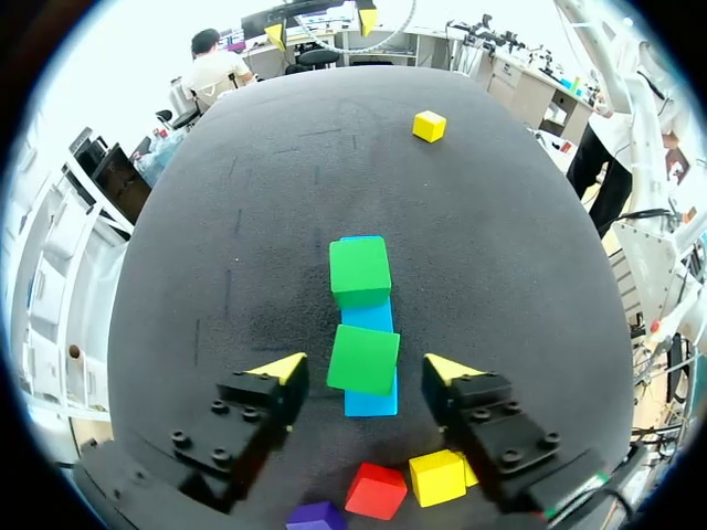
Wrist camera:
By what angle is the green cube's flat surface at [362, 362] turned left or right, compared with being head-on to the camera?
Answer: Left by 2 degrees.
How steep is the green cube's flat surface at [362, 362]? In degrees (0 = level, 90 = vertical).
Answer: 1 degree.
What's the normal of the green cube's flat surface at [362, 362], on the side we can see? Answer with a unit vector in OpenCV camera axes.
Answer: [-0.08, -0.44, -0.90]
